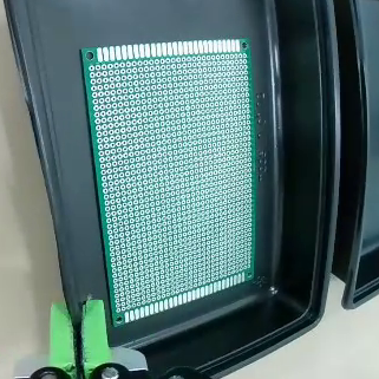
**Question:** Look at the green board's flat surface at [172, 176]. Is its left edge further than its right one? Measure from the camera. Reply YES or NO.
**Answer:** NO

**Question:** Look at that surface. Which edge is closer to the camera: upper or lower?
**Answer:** Upper

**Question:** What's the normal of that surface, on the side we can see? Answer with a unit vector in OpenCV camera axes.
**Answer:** x=0.53, y=0.22, z=-0.82

